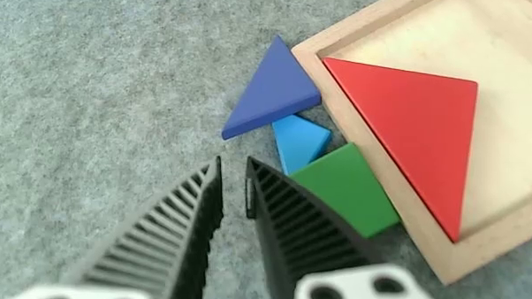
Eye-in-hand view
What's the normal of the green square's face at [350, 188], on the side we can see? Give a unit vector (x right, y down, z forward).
(-0.25, -0.30, -0.92)
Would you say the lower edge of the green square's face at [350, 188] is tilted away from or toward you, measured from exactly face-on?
toward
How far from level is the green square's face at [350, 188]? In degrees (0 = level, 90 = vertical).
5 deg
